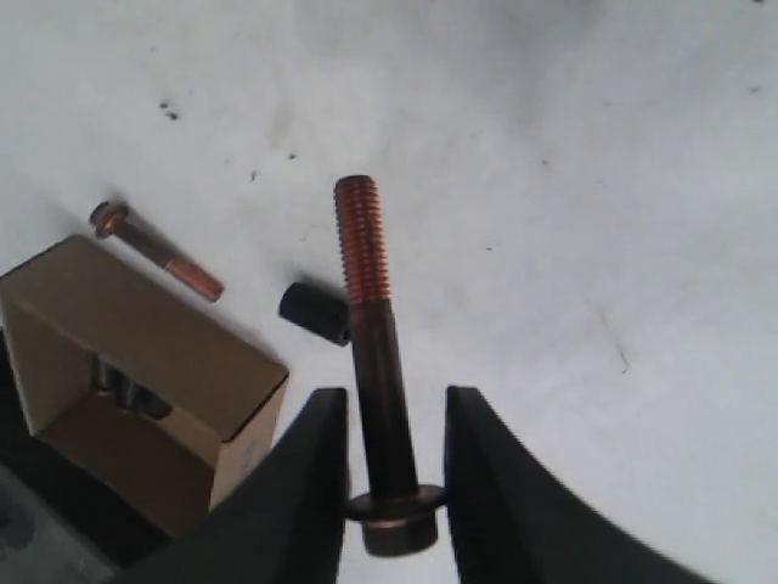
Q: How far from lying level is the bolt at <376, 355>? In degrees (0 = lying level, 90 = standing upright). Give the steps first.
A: Ends: upper <353, 176>; lower <402, 554>
Axis, lower to upper (right, down, forward): [-0.13, -0.98, 0.18]
Up: [-0.45, 0.53, -0.72]
Result: 36°
